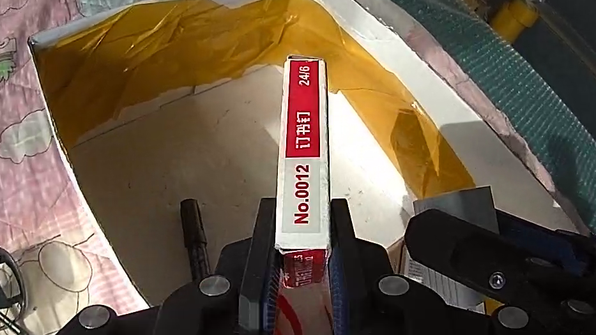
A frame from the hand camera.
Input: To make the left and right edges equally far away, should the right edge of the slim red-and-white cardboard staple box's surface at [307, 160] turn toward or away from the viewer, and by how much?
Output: turn it 1° away from the viewer
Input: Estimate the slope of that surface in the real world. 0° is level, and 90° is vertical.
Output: 19°
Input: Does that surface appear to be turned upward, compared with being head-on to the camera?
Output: yes
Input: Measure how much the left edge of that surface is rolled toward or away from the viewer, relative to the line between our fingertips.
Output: 2° away from the viewer
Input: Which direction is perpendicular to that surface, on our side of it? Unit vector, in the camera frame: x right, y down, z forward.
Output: (-0.04, -0.49, -0.87)
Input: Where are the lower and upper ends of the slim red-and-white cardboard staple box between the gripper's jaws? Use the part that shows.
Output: [303, 287] and [304, 56]
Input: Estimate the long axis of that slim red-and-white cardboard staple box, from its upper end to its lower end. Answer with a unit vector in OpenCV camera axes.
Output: (-0.01, 0.88, -0.48)
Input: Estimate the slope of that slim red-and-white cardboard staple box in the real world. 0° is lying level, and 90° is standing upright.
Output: 2°
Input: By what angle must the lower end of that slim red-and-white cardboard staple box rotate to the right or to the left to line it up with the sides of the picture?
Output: 0°
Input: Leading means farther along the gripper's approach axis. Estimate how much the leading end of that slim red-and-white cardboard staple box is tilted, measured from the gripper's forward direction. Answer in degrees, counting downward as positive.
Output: -38
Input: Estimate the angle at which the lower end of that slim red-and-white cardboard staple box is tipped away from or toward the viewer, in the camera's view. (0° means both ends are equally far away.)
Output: 31° toward the viewer
